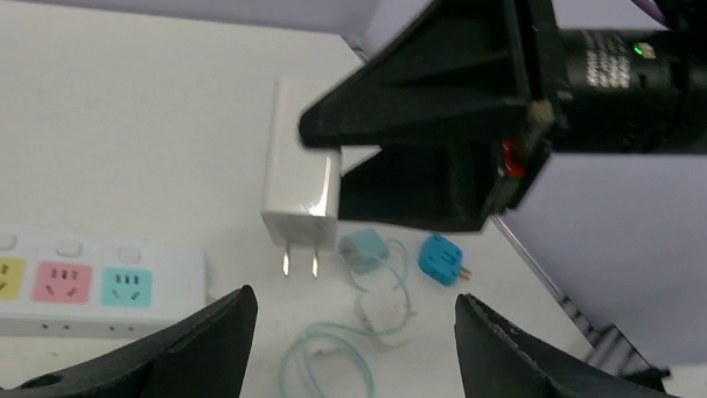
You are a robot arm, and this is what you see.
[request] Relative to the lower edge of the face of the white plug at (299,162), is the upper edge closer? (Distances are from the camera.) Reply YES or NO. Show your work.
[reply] Normal (right, down, forward): x=0.08, y=-0.27, z=-0.96
Result: NO
